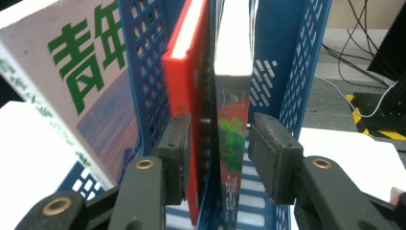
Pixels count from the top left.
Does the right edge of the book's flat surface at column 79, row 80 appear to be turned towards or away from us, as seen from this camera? away
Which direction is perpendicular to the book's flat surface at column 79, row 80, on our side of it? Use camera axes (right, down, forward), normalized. [0.97, 0.13, -0.21]
